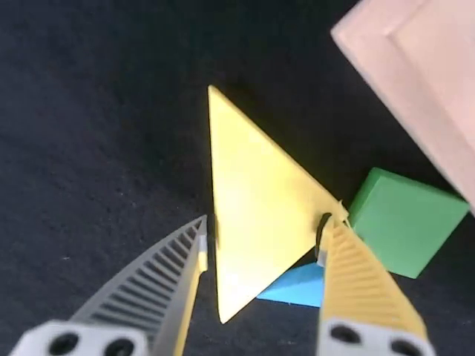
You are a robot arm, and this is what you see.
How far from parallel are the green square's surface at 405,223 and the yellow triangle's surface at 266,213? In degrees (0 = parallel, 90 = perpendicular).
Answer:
8°
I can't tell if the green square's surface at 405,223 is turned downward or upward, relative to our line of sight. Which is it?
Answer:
Down
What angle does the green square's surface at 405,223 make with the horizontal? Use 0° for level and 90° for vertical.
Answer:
1°
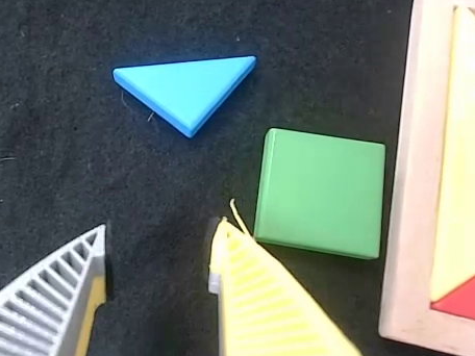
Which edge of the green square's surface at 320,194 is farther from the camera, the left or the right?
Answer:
Right
